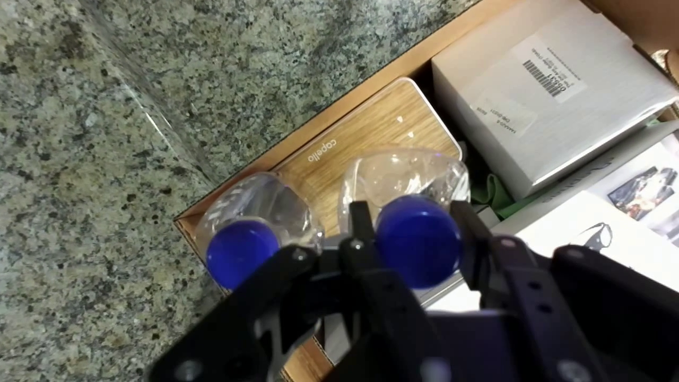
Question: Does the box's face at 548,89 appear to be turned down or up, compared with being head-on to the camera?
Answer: Up.

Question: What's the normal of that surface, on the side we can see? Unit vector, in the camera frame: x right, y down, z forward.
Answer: x=-0.27, y=-0.24, z=-0.93

